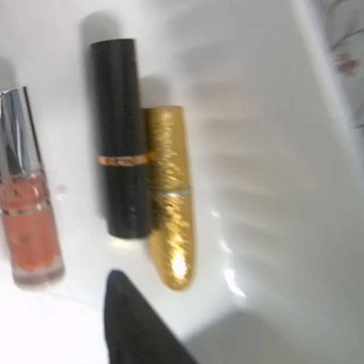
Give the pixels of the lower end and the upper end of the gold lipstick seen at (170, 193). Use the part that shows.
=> (177, 289) and (164, 106)
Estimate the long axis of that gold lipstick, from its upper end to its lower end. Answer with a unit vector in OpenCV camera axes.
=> (0.02, 0.98, 0.19)
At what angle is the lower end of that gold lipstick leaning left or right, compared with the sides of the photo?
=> Right by 4°.
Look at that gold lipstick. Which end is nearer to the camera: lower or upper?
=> The upper end.
